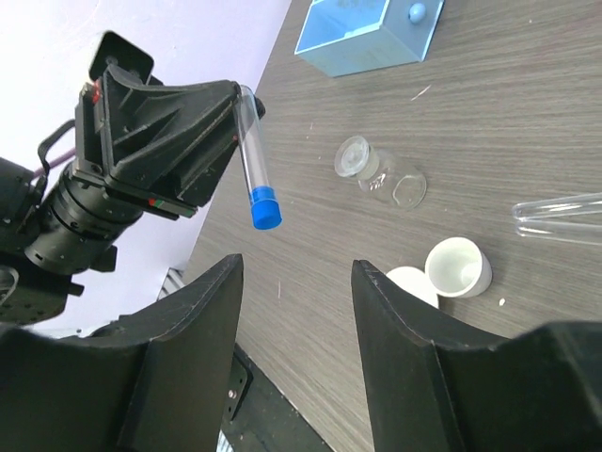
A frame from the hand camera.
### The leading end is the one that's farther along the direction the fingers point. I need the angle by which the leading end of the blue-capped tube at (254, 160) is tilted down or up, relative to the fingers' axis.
Up by 12°.

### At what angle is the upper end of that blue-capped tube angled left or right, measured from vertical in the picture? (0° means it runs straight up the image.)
Left by 10°.

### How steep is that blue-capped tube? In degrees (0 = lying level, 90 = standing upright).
8°.

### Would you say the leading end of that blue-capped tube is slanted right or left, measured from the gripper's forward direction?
Left.

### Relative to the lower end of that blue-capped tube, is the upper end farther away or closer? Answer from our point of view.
Farther away.

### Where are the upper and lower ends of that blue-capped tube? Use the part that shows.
(241, 86) and (267, 229)

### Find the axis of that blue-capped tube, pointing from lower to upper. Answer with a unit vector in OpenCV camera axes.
[-0.20, -0.86, 0.46]

